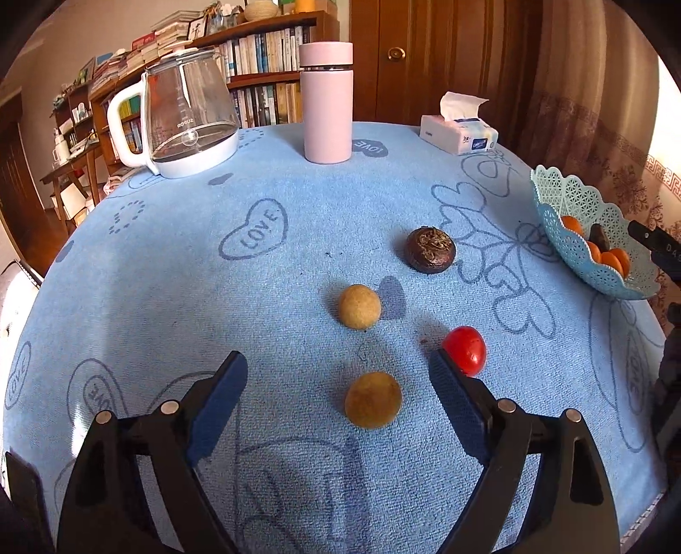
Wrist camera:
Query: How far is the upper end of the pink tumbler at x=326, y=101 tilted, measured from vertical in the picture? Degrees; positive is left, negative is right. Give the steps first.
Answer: Ends: upper x=324, y=41; lower x=329, y=163
Result: 2
